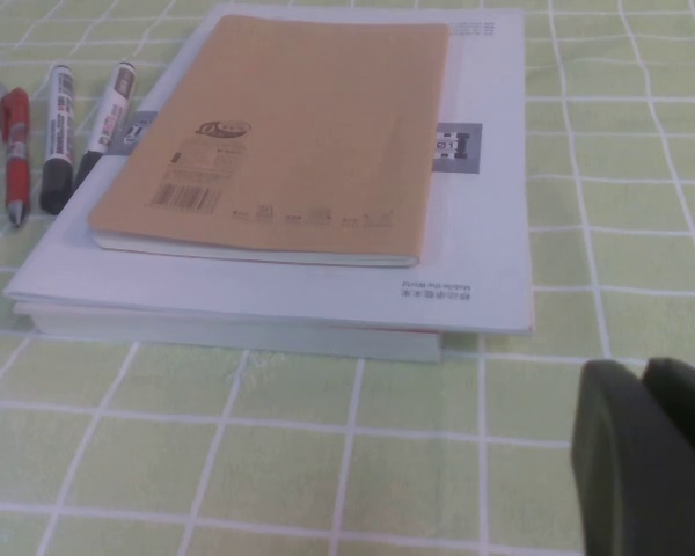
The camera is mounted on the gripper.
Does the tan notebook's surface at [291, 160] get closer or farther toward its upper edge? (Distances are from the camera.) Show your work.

Normal (right, down, forward): (-0.04, -0.72, -0.69)
Result: farther

